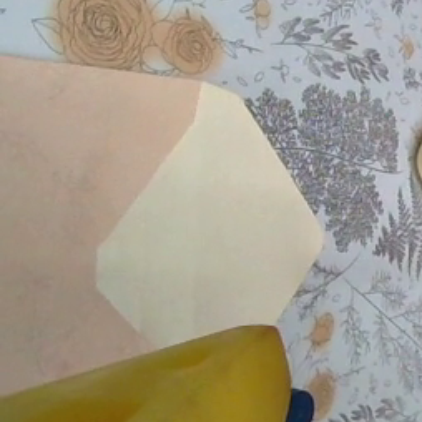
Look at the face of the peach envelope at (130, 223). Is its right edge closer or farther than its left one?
farther
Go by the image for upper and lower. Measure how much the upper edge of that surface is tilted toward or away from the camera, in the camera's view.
toward the camera by 5 degrees
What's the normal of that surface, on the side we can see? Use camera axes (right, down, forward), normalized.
(0.68, 0.06, -0.73)
